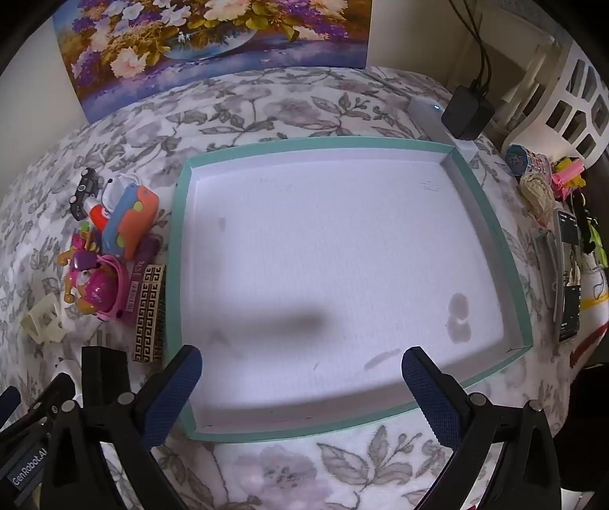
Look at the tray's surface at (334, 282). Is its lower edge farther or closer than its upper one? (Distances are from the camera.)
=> Closer.
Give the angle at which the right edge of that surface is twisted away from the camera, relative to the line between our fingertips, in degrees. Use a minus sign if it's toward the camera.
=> 0
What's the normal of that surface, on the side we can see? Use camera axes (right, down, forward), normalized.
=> [0.03, -0.40, -0.91]
